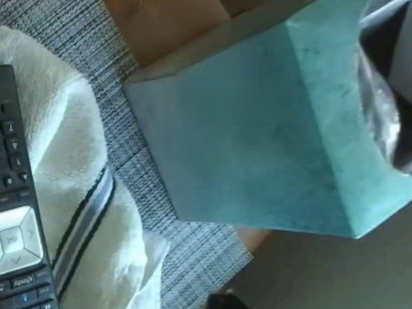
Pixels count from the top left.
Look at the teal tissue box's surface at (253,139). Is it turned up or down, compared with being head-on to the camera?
down
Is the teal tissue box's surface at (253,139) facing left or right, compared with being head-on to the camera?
left
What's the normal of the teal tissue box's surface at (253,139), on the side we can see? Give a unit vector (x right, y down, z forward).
(-0.67, 0.45, -0.59)
